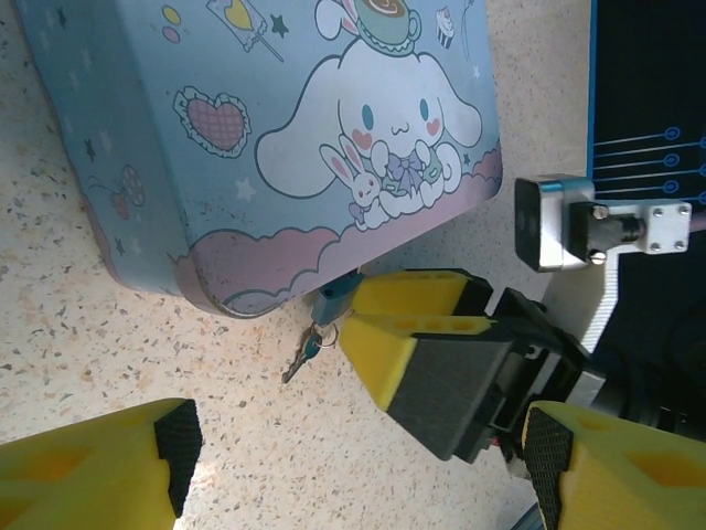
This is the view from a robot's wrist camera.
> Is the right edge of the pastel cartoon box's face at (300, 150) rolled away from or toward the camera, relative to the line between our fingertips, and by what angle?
Away from the camera by 47°.
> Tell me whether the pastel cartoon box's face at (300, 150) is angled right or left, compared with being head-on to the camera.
Right.
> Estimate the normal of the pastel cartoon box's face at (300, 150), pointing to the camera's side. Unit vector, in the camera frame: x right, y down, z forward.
(0.72, 0.03, -0.70)
